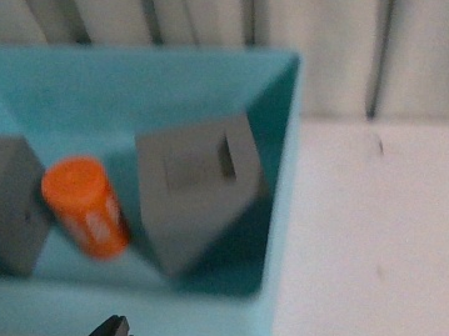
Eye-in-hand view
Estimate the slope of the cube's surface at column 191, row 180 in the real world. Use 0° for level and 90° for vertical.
4°
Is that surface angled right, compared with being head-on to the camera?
nope
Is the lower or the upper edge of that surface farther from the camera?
upper
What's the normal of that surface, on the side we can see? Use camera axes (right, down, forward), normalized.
x=-0.10, y=-0.73, z=-0.67
